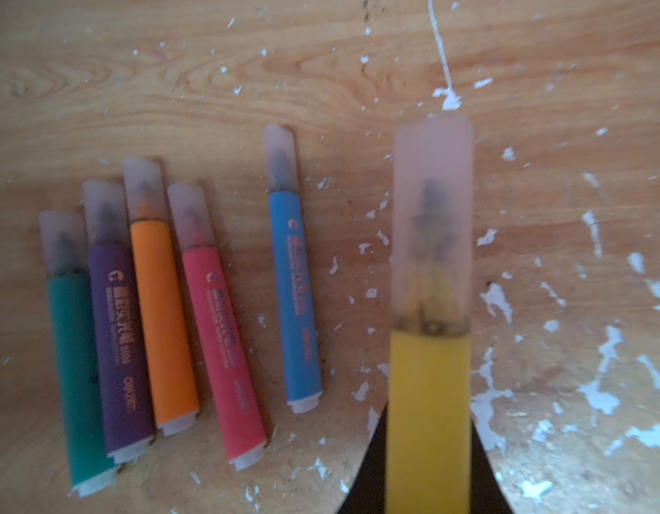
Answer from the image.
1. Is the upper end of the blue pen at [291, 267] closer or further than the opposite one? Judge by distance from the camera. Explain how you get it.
Ends: upper [277, 125]; lower [306, 411]
Axis, lower to upper (right, down, forward): (-0.14, -0.96, 0.24)
Result: further
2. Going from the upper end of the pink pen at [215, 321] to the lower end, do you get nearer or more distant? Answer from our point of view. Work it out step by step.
Ends: lower [251, 464]; upper [181, 183]
Axis, upper to lower (right, down, forward): (0.33, 0.90, -0.30)
Result: nearer
